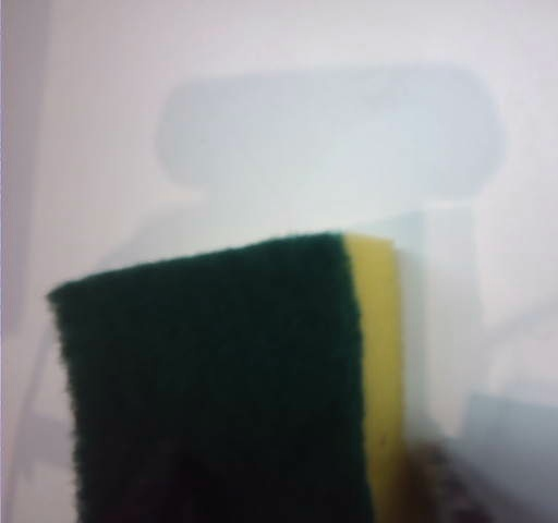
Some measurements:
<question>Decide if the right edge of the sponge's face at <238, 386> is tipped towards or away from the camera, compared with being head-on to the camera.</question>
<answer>Towards the camera.</answer>
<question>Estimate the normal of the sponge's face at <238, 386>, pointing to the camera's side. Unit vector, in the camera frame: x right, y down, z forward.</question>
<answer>(-0.50, 0.00, -0.87)</answer>
